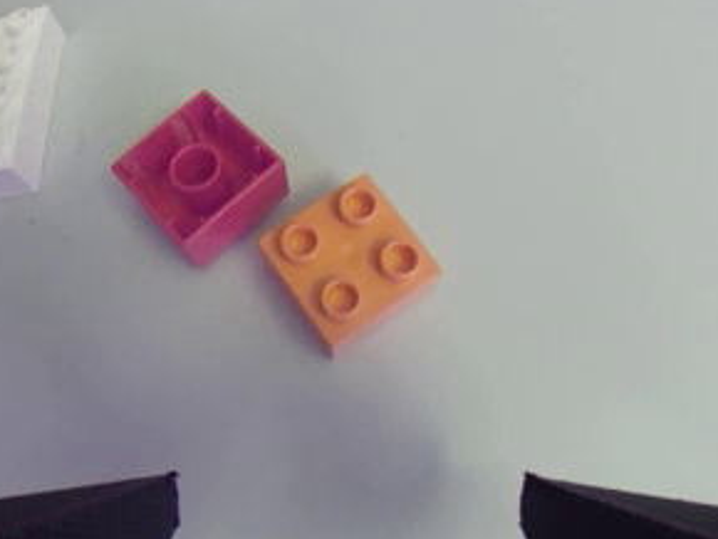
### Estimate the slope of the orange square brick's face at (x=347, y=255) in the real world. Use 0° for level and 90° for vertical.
2 degrees.

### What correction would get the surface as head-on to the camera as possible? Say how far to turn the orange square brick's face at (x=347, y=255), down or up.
Turn it 19 degrees down.

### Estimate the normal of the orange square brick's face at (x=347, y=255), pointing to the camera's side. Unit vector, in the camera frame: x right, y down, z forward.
(0.01, -0.30, -0.95)

